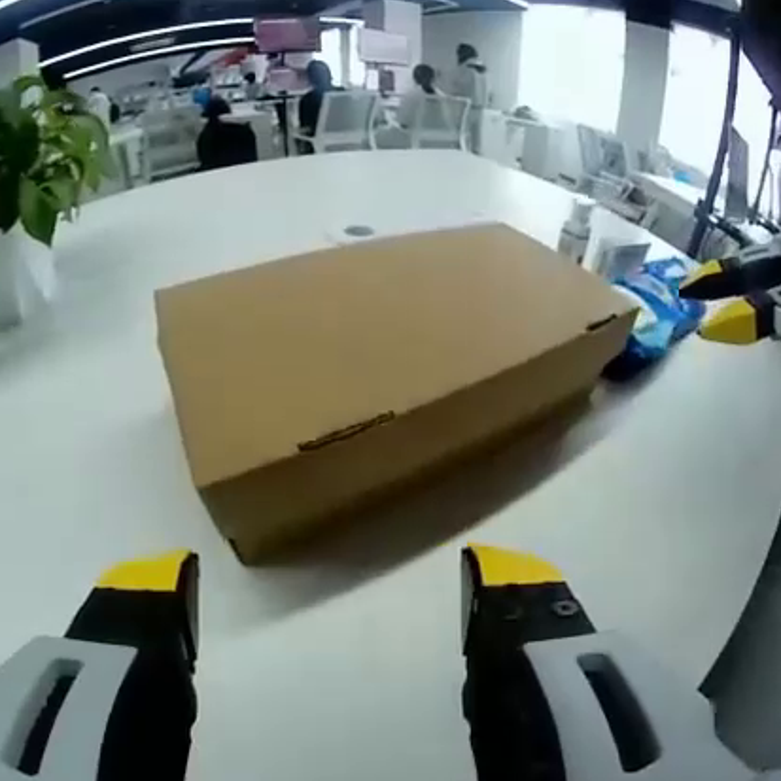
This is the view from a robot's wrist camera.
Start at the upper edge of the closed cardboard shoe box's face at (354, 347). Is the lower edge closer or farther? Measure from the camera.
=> closer
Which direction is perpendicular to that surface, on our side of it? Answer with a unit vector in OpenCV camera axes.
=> [0.10, -0.71, -0.70]
